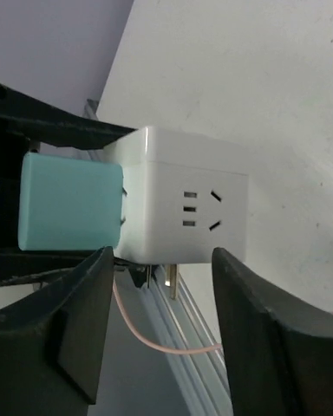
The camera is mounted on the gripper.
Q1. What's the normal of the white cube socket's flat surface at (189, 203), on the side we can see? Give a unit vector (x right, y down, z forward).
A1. (0.43, 0.00, -0.90)

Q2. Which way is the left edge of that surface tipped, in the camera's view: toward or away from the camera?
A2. toward the camera

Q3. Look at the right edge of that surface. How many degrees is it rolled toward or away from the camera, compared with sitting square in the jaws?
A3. 25° away from the camera

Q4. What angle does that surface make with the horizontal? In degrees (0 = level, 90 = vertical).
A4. 80°

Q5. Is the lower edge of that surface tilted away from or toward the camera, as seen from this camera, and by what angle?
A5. 1° toward the camera

